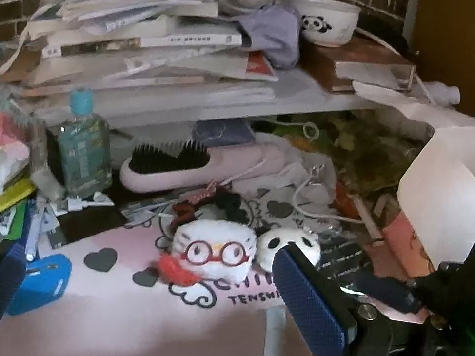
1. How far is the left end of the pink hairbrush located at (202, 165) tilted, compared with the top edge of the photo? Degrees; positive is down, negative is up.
4
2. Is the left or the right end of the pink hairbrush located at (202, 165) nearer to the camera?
left
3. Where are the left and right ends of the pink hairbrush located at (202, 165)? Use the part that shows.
(119, 171) and (284, 158)
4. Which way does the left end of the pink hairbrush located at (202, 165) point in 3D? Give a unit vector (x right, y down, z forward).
[-0.88, 0.09, -0.46]
